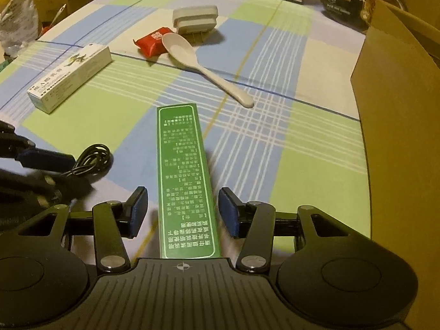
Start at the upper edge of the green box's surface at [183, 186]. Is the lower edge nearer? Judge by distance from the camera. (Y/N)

Y

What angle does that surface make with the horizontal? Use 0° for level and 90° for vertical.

4°

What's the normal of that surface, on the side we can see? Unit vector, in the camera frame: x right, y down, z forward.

(0.02, -0.56, -0.83)

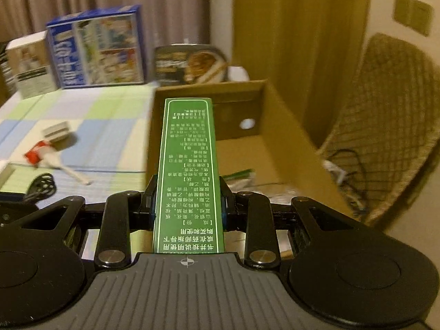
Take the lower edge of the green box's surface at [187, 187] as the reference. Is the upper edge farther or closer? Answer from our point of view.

farther

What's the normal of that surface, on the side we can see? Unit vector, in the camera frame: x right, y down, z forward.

(0.10, -0.59, -0.80)

